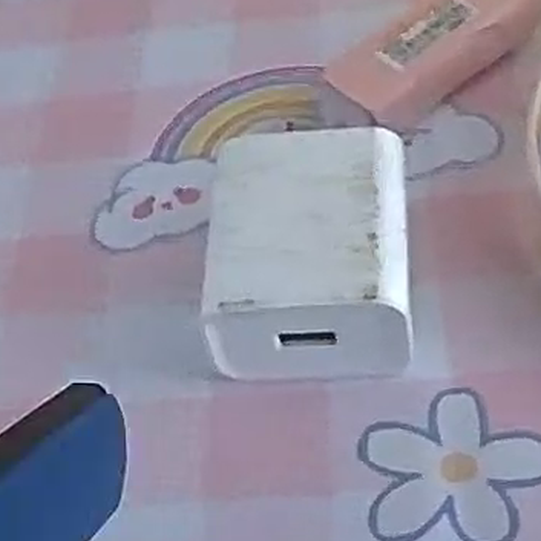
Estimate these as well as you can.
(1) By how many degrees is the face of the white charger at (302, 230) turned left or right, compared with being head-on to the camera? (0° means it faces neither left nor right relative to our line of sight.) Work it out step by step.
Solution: Normal (right, down, forward): (-0.19, -0.61, -0.77)
Result: 13 degrees left
